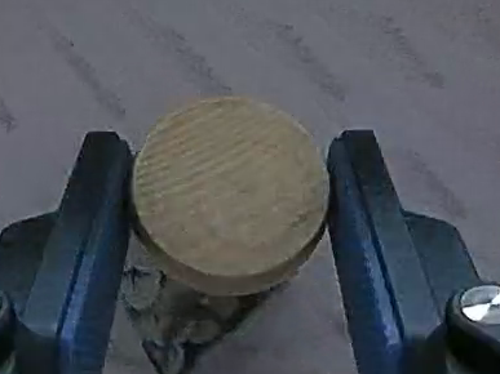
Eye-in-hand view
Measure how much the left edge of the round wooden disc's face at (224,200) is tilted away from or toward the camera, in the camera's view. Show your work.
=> Normal (right, down, forward): (0.06, -0.35, -0.93)
Result: 2° toward the camera
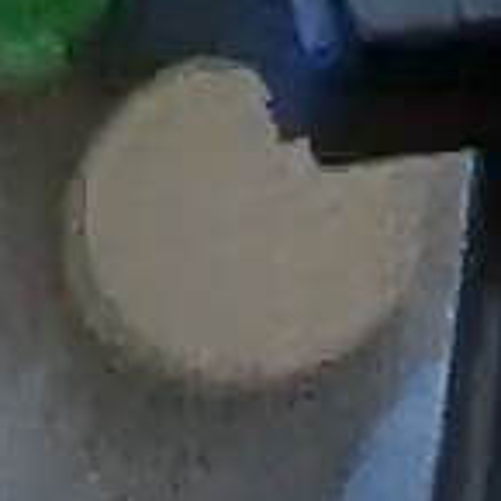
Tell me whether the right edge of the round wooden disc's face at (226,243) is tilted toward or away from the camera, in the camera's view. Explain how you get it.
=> Normal (right, down, forward): (0.29, -0.10, -0.95)
Result: away from the camera
